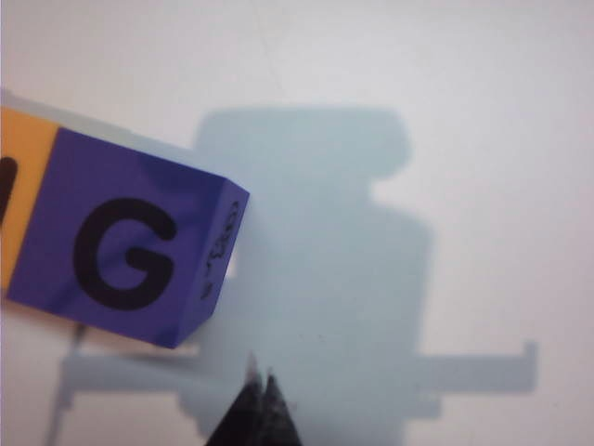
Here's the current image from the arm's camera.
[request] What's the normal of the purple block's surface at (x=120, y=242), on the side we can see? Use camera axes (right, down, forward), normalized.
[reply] [-0.03, -0.02, -1.00]
